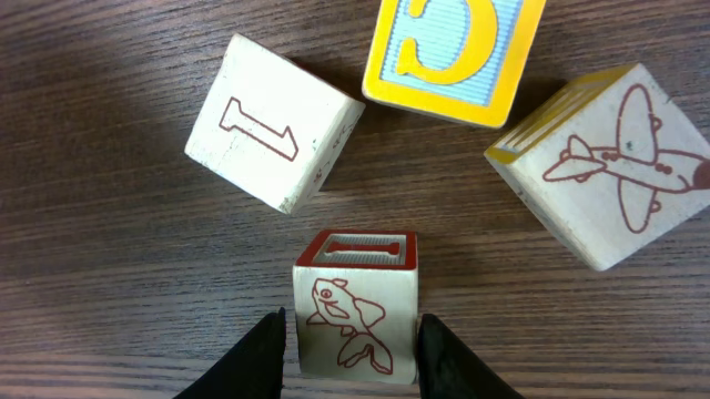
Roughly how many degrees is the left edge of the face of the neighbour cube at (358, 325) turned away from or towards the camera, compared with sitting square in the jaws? 8 degrees away from the camera
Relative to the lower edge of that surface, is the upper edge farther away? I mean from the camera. nope
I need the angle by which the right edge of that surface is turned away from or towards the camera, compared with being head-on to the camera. 8 degrees towards the camera
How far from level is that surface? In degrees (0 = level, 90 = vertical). 1 degree
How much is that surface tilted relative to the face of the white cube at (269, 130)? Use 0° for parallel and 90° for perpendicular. 1 degree
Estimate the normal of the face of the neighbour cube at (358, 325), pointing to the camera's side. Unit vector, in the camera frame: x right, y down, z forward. (-0.13, 0.21, -0.97)
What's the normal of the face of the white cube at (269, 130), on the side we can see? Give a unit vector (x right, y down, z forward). (-0.15, 0.21, -0.97)
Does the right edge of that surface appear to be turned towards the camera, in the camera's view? yep
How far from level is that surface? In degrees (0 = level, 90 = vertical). 0 degrees
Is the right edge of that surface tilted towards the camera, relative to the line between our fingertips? yep
